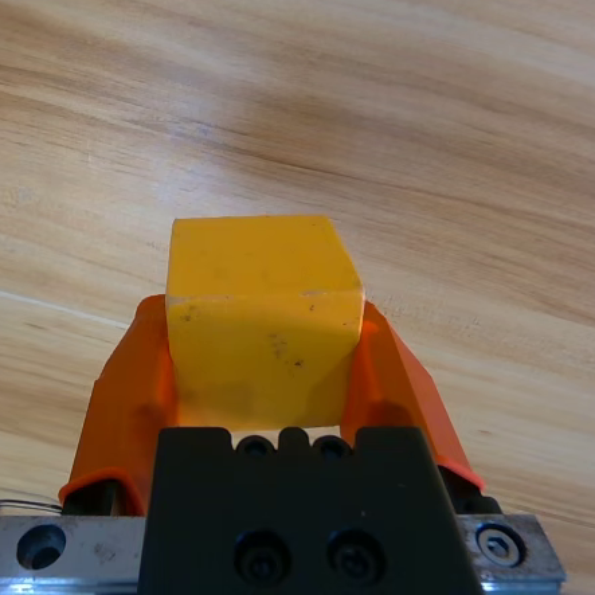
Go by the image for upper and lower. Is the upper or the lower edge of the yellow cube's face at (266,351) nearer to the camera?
Upper.
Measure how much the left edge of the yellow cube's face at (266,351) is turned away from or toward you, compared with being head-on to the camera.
7 degrees toward.
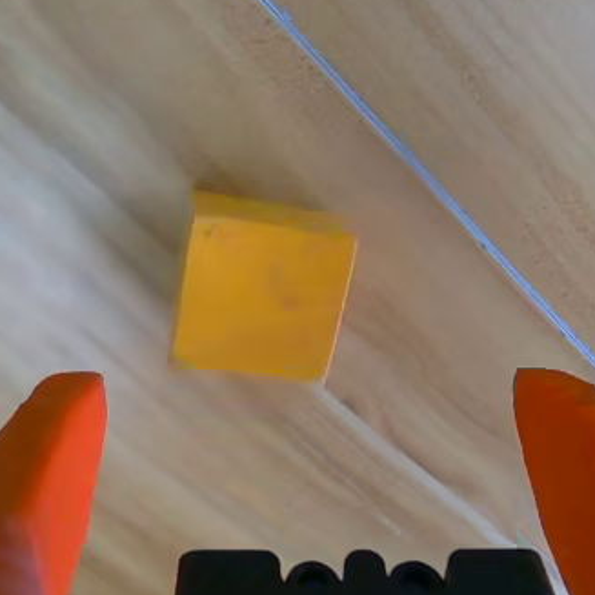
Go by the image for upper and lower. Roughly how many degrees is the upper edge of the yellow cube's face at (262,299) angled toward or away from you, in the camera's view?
19 degrees toward.
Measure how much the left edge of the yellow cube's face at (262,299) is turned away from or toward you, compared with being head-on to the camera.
6 degrees toward.
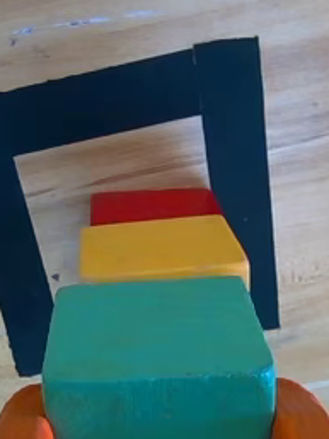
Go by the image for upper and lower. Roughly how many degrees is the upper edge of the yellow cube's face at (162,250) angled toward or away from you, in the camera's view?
67 degrees away.
